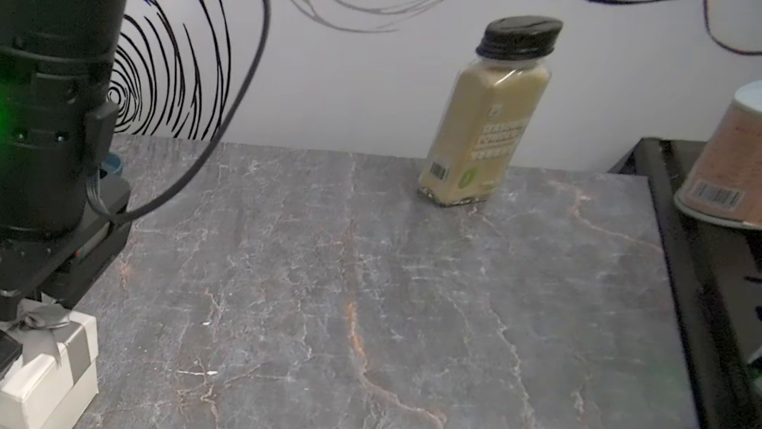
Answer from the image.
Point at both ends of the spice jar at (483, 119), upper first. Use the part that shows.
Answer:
(524, 15) and (449, 207)
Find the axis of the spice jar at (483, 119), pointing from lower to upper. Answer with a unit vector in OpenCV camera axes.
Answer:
(0.17, -0.89, -0.42)
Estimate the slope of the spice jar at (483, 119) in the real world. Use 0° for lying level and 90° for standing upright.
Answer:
88 degrees
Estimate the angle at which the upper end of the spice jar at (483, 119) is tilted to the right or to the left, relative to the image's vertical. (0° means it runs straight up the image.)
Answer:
21 degrees to the right
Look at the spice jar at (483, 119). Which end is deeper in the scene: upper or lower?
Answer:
the lower end
